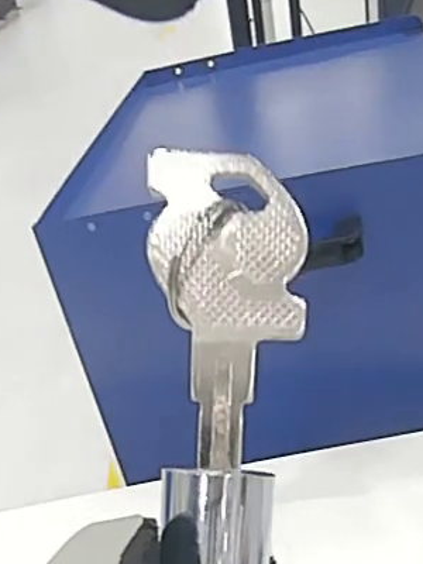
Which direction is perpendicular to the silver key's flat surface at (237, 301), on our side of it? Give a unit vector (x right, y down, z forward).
x=0.07, y=-0.15, z=-0.99
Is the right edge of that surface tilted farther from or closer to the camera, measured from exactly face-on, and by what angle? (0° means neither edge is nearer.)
Farther from the camera by 6 degrees.
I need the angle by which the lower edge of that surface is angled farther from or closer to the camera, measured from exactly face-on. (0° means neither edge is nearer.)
Closer to the camera by 7 degrees.
